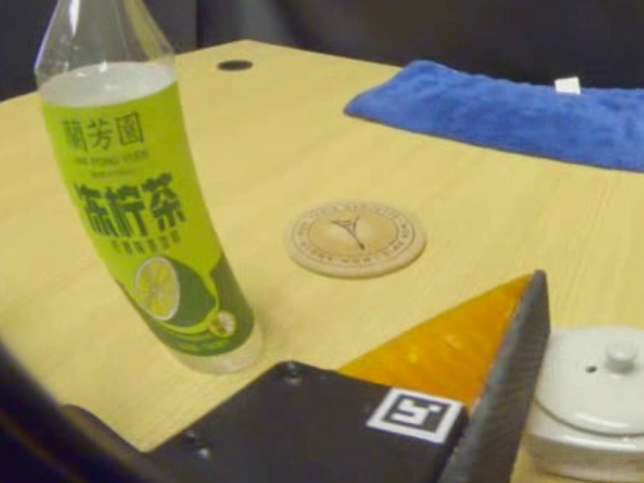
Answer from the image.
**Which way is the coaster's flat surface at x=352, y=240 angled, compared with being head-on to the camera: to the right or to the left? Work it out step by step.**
Normal (right, down, forward): x=-0.15, y=-0.80, z=-0.58
Result: Left

